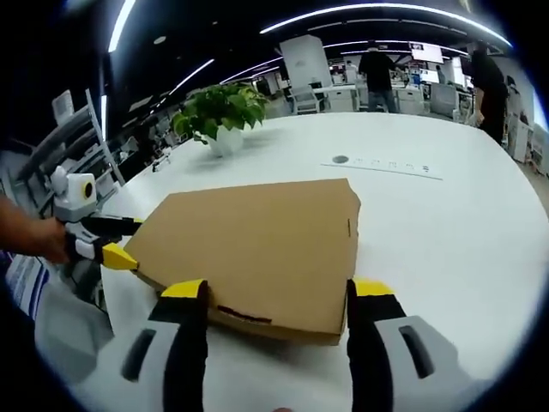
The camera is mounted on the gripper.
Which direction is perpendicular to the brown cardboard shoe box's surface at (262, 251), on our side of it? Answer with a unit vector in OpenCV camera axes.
(-0.27, -0.76, -0.59)
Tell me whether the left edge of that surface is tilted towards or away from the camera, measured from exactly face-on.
away from the camera
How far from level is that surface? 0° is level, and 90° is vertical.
1 degree
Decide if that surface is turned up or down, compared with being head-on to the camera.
up
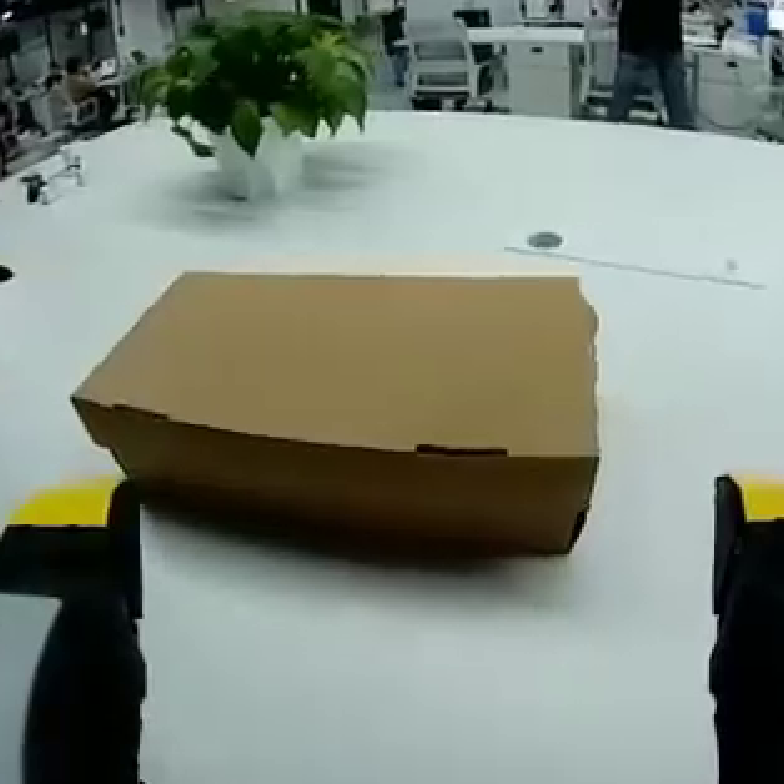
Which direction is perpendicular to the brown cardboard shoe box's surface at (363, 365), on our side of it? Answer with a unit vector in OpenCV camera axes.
(-0.13, -0.73, -0.67)
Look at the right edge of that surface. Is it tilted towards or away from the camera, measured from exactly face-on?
towards the camera
